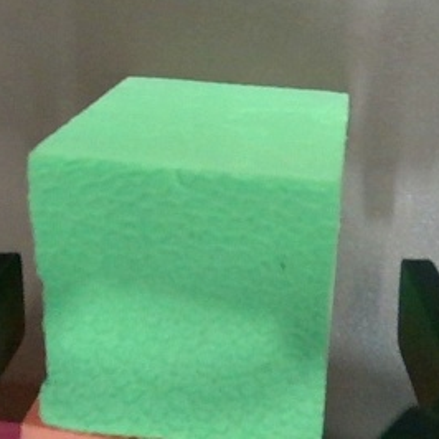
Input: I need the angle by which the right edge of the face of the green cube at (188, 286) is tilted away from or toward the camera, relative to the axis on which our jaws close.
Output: 6° toward
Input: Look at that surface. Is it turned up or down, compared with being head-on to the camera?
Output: Down
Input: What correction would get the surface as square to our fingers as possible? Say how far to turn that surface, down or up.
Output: Turn it 8° up
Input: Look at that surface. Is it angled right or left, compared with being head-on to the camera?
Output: Left
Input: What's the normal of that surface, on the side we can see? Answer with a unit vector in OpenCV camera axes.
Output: x=-0.15, y=0.46, z=-0.87
